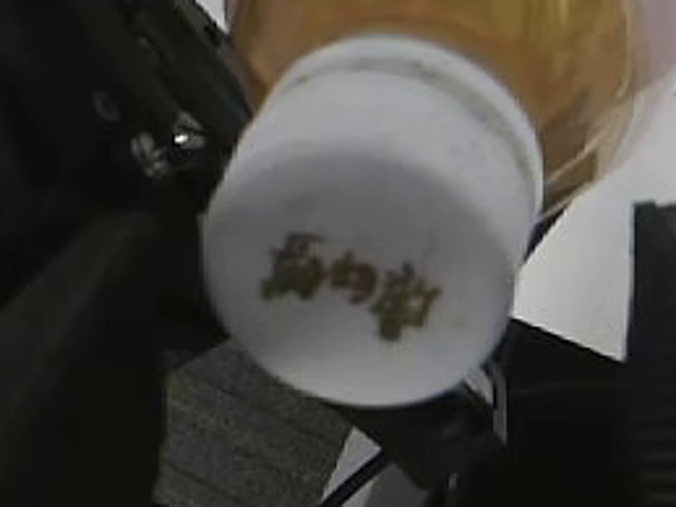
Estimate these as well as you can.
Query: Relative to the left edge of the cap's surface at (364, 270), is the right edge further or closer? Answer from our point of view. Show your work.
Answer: Normal (right, down, forward): x=-0.20, y=0.44, z=-0.88
Result: closer
